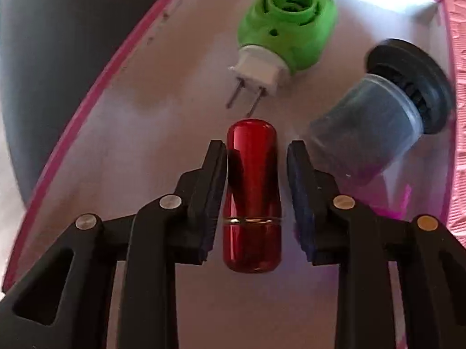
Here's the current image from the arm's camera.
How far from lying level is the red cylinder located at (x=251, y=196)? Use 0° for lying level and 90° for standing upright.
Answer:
9°
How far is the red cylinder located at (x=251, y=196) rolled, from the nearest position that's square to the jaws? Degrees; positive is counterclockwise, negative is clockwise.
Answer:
-2
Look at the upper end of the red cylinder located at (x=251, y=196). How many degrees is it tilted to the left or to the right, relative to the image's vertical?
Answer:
Right by 2°
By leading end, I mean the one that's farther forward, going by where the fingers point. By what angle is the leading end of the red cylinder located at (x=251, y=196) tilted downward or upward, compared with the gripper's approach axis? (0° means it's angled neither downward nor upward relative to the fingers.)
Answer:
Up by 51°
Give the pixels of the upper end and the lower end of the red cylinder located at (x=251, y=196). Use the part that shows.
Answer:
(x=254, y=119) and (x=248, y=272)
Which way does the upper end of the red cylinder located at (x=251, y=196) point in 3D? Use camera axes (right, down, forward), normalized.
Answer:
x=0.05, y=-1.00, z=0.06
